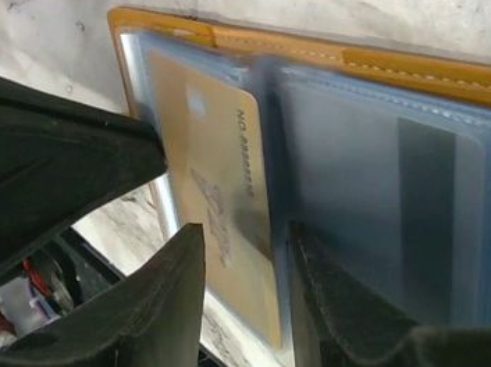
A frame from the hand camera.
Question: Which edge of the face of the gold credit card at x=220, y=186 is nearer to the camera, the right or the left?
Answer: right

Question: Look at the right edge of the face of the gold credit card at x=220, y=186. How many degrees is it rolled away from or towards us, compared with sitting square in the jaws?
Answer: 49 degrees towards

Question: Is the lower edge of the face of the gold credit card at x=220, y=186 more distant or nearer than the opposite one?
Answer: more distant

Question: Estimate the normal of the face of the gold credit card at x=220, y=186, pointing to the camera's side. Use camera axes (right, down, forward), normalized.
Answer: x=-0.78, y=0.39, z=-0.49

